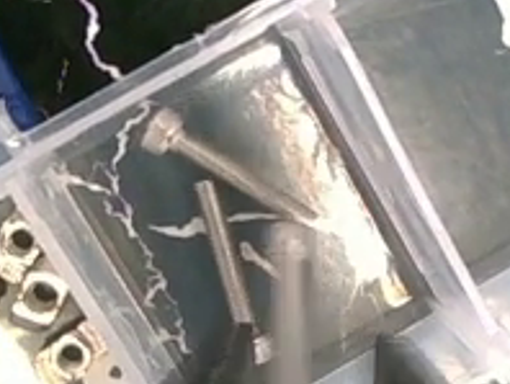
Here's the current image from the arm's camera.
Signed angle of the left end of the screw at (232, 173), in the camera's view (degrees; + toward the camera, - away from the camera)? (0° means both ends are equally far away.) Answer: 7
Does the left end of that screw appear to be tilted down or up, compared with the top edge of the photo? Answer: up
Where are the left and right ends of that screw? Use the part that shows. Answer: (147, 122) and (315, 223)
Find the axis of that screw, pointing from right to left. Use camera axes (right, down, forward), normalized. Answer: x=-0.85, y=-0.51, z=-0.16
